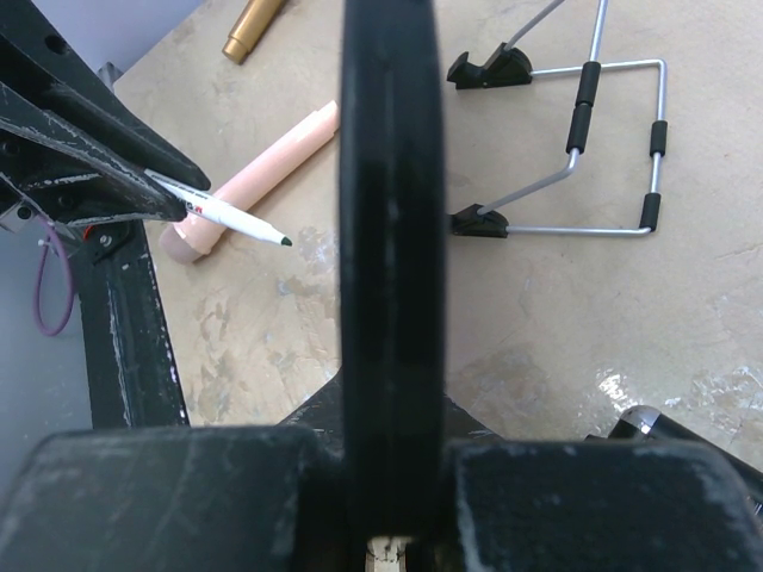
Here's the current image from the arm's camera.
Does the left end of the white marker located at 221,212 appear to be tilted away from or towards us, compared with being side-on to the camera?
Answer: away
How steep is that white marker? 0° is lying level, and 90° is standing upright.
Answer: 25°
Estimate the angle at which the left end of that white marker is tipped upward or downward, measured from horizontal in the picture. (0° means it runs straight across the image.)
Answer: up by 26°
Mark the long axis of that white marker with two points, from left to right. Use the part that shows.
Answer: 143,174 and 291,245
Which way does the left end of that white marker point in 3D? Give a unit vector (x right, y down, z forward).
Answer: x=-0.89, y=-0.43, z=0.14
